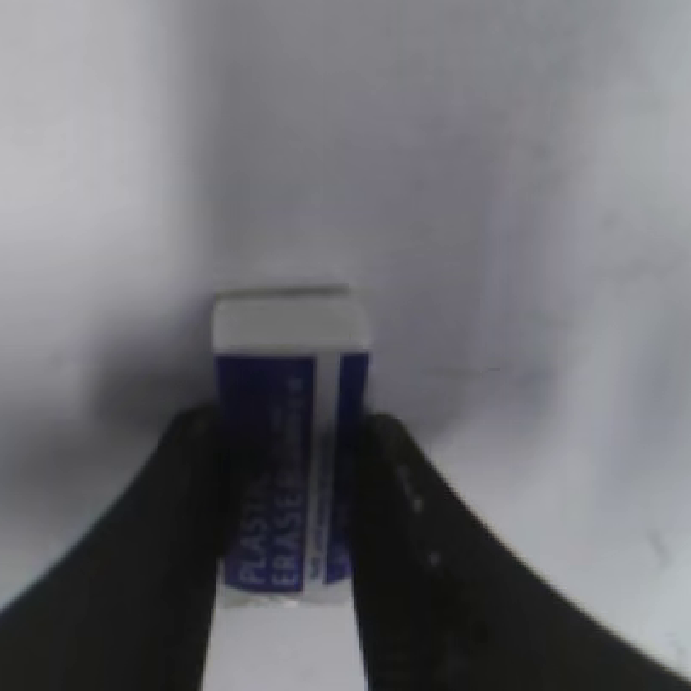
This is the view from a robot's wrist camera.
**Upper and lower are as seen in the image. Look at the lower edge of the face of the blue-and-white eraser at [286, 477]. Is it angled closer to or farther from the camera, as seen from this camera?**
farther

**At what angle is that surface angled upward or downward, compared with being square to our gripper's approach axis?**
down by 3°

